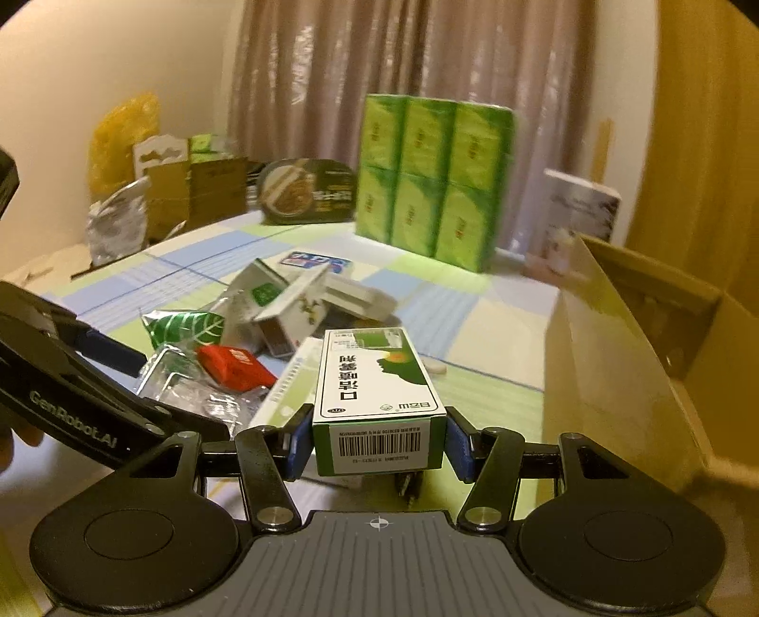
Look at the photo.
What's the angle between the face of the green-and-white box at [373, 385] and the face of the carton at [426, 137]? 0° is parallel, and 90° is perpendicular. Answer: 87 degrees
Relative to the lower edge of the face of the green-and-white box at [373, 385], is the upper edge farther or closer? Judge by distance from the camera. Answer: farther
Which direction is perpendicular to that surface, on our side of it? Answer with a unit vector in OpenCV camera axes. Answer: x=0.00, y=-0.93, z=-0.37
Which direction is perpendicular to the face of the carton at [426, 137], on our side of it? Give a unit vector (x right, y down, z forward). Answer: x=-0.54, y=0.36, z=-0.76
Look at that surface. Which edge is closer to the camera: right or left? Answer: right
